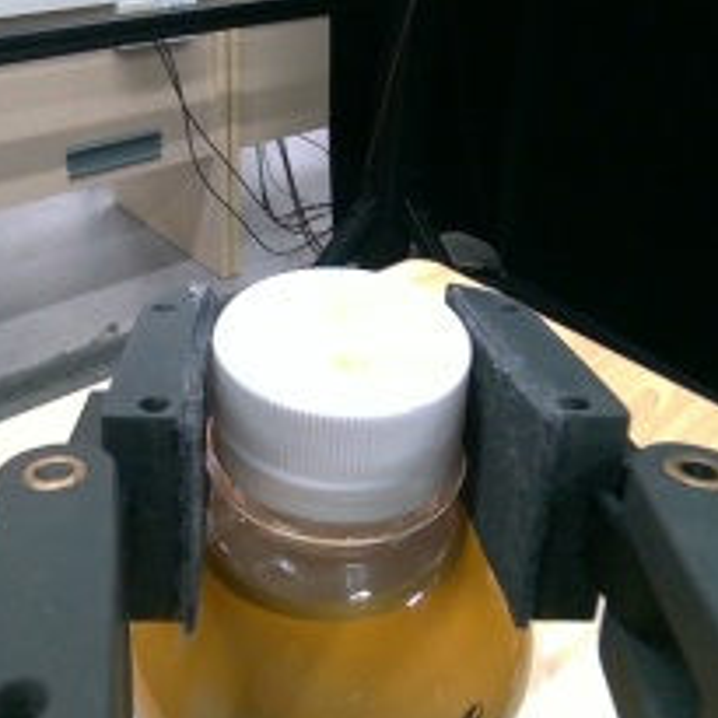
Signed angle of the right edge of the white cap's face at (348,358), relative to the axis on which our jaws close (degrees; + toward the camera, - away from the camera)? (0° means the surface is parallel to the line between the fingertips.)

-1

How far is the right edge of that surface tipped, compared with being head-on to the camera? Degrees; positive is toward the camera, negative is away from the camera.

-8

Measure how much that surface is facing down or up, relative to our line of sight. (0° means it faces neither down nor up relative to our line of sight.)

54° up

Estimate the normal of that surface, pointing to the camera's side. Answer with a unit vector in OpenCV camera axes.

(0.10, -0.80, -0.59)

